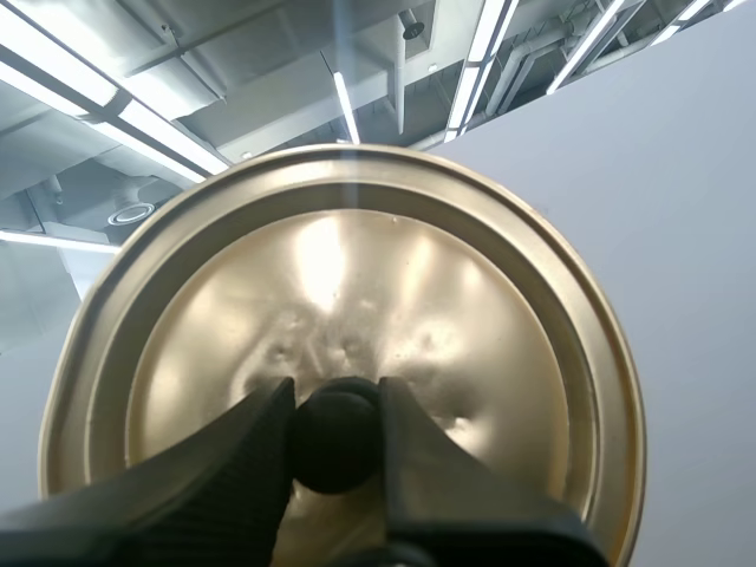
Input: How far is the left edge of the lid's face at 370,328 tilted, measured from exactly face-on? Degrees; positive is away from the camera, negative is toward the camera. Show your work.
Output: Normal (right, down, forward): x=-0.04, y=-0.19, z=-0.98
Result: 3
